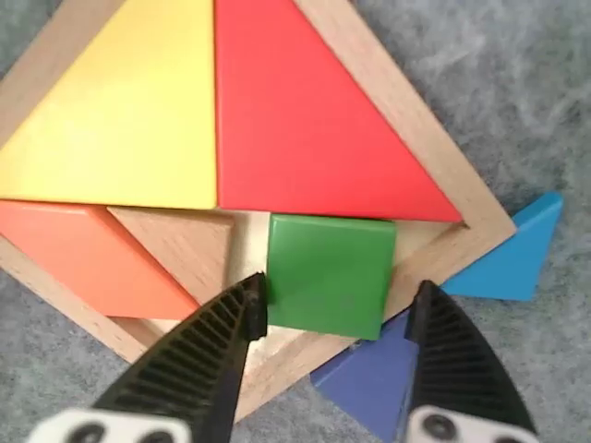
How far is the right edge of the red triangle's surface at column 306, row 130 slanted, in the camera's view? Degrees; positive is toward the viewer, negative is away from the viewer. -3
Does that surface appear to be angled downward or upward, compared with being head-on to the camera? Down.
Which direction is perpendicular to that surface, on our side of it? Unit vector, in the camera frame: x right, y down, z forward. (0.02, 0.38, -0.93)
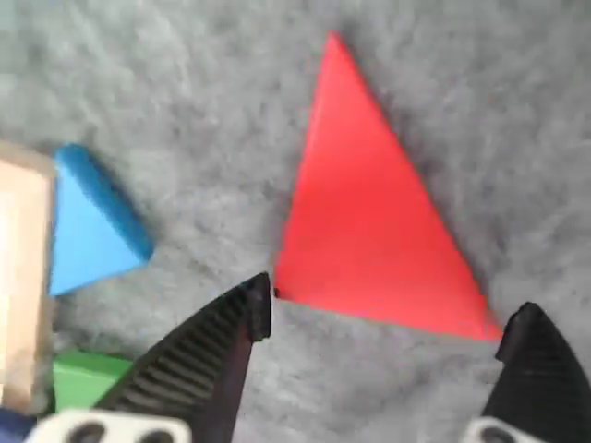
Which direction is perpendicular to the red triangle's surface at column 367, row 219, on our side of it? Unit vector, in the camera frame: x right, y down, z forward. (-0.07, 0.46, -0.89)
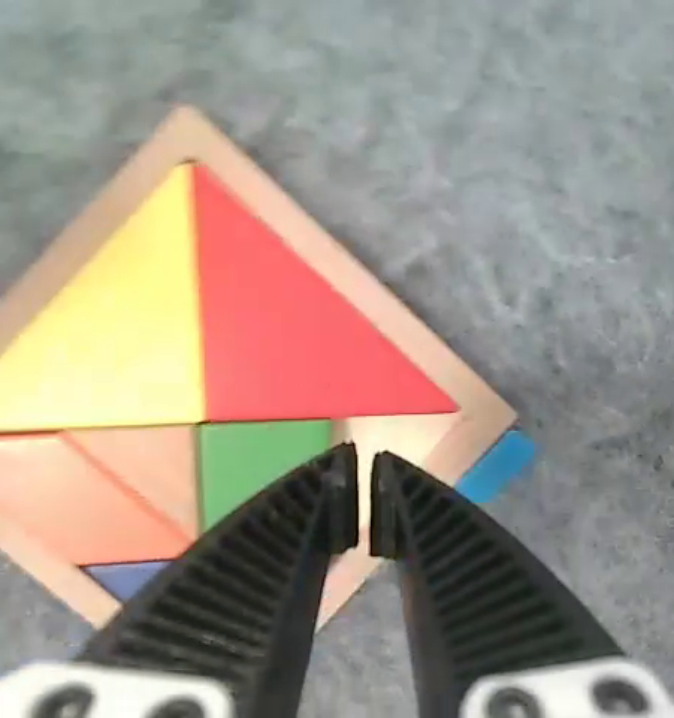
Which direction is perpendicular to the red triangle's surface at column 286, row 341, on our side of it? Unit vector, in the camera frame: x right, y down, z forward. (0.02, 0.05, -1.00)
